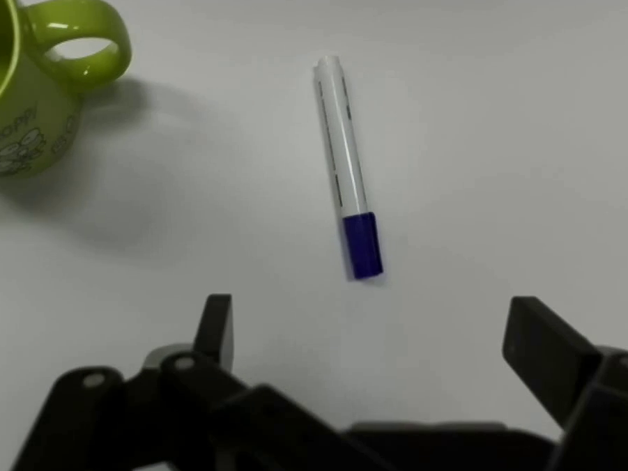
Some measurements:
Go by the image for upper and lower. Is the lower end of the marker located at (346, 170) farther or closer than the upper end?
closer
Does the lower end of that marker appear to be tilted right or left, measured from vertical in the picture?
right
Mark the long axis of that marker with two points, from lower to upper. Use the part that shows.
(368, 278) and (324, 57)
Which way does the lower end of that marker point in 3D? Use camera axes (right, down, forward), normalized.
(0.19, 0.98, -0.07)
